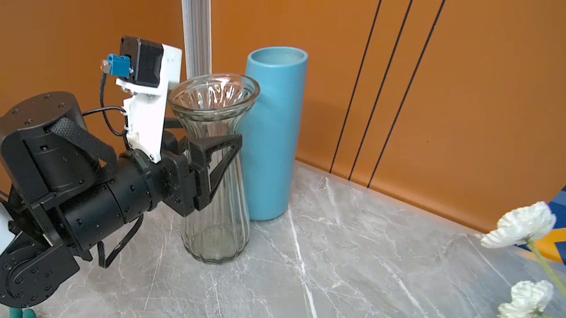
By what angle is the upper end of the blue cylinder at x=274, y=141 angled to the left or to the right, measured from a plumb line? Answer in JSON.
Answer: {"direction": "none", "degrees": 0}
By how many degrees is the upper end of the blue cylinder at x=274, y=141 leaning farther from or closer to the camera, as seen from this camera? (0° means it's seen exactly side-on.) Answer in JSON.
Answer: {"direction": "closer", "degrees": 26}
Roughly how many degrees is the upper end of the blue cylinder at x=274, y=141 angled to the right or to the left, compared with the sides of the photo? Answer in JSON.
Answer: {"direction": "right", "degrees": 7}
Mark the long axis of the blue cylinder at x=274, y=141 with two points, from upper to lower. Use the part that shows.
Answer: x=286, y=45 and x=263, y=221
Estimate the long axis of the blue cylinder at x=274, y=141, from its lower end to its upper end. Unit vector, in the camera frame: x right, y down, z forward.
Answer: [0.10, -0.88, -0.46]
